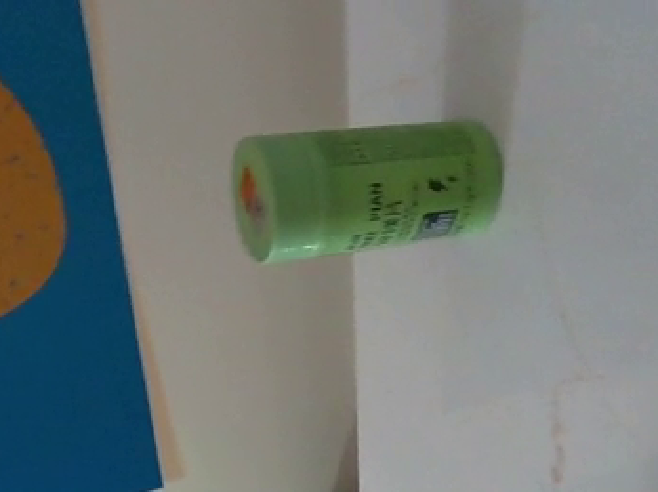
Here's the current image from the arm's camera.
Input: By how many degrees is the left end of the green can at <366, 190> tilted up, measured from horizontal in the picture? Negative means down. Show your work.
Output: Ends: left <234, 203>; right <501, 178>
Result: -5
